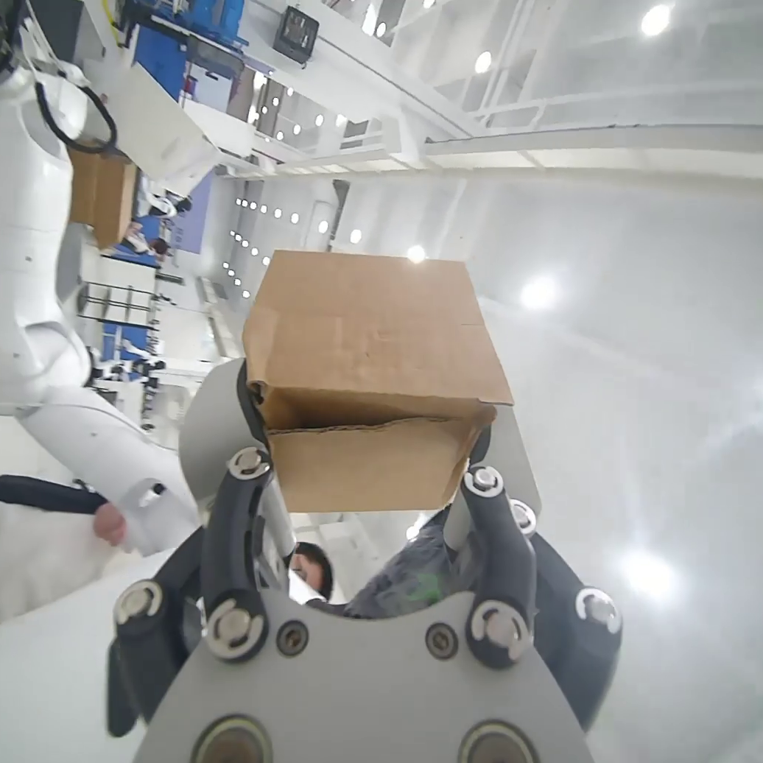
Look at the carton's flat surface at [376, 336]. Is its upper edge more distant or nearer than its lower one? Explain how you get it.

Normal (right, down, forward): [0.10, -0.63, -0.77]
Result: more distant

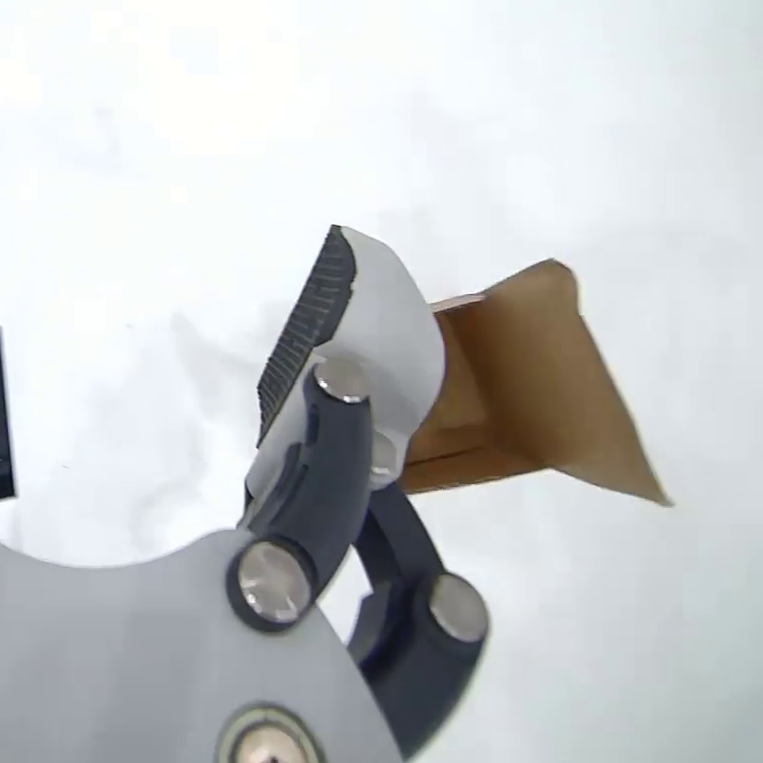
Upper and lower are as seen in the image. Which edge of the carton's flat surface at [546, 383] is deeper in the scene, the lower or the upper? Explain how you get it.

Normal (right, down, forward): [-0.96, 0.27, -0.10]
Result: the lower edge

